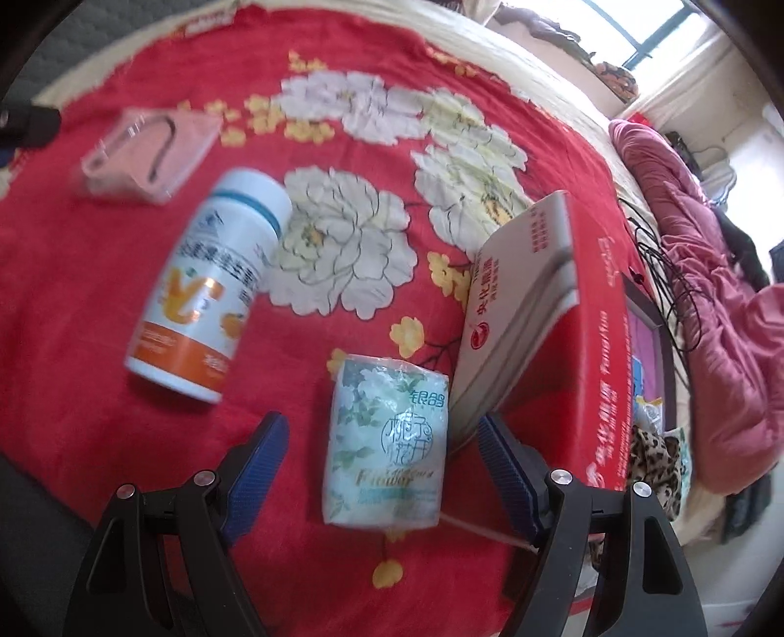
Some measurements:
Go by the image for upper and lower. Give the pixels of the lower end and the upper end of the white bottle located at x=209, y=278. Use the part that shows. x=170, y=389 and x=266, y=174
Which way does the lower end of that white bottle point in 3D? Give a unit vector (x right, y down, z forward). [-0.19, 0.90, -0.39]
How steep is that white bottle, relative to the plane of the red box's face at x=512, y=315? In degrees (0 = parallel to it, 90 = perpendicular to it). 5°
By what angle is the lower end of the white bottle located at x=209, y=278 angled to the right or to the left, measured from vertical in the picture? 24° left
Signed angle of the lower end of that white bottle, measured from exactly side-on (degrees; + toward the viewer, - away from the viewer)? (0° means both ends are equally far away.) 22
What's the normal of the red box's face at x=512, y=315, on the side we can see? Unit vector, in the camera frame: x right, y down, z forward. [-0.86, -0.40, -0.31]
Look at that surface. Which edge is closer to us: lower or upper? lower
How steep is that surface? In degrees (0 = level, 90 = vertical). 84°
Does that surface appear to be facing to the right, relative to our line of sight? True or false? false
